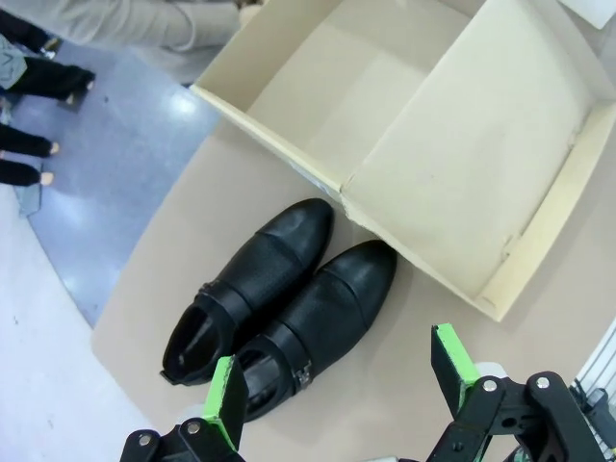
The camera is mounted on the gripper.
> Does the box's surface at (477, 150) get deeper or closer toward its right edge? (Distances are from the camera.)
deeper
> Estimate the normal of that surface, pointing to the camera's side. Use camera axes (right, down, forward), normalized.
x=0.22, y=0.28, z=-0.93
